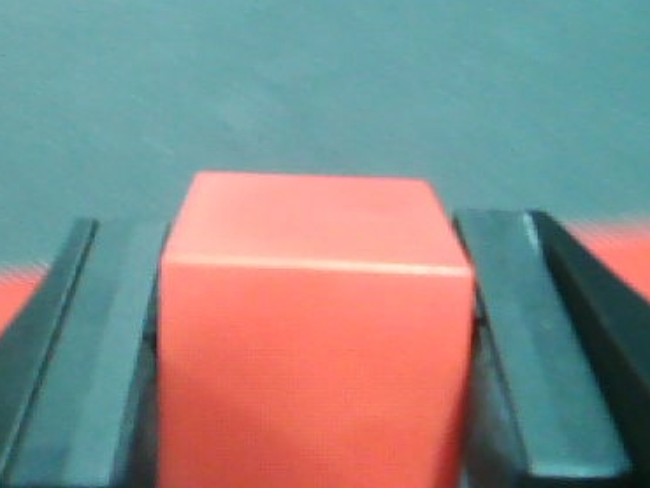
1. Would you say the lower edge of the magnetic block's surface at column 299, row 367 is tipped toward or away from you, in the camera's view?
Away.
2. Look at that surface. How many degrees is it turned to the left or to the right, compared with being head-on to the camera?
Left by 1°.
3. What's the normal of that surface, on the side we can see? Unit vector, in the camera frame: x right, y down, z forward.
x=0.01, y=0.38, z=-0.92
